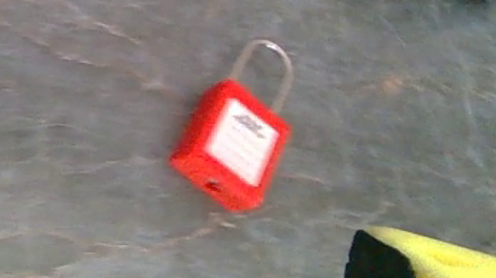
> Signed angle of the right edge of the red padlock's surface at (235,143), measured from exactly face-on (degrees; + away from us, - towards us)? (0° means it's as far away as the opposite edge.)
37
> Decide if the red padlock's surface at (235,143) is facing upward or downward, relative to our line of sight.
up
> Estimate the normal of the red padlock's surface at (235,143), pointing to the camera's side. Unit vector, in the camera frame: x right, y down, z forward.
[0.61, -0.23, -0.76]
